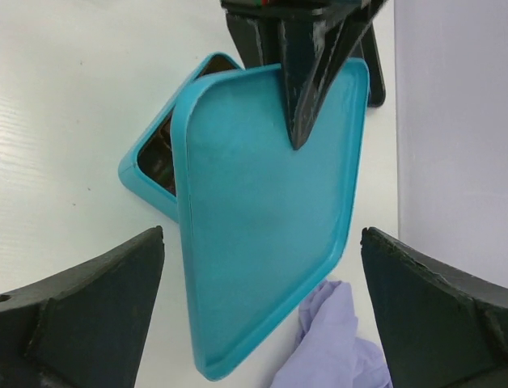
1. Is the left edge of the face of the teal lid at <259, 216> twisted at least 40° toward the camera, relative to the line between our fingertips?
Yep
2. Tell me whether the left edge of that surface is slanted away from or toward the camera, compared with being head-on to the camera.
Toward
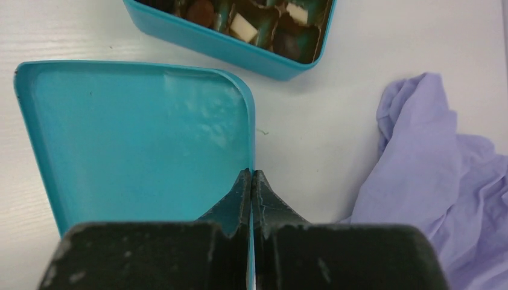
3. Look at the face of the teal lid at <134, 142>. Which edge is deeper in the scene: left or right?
Left
